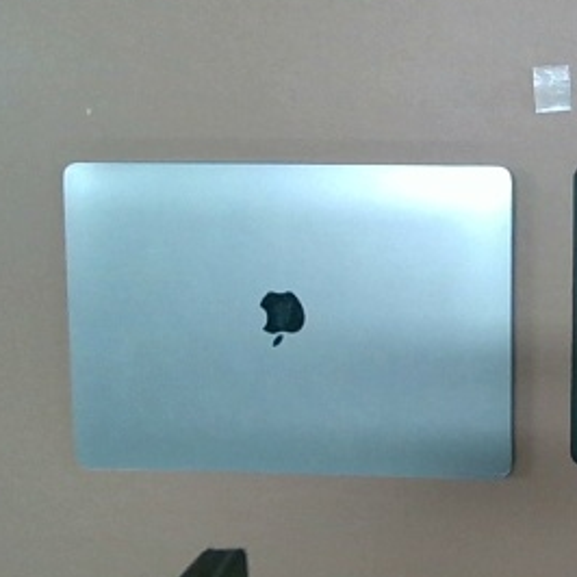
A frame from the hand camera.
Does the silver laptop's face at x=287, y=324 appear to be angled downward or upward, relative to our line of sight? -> Downward.
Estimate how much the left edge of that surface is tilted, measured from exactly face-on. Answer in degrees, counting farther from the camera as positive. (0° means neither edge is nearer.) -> 20
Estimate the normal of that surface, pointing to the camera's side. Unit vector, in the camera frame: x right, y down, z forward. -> [-0.34, 0.14, -0.93]
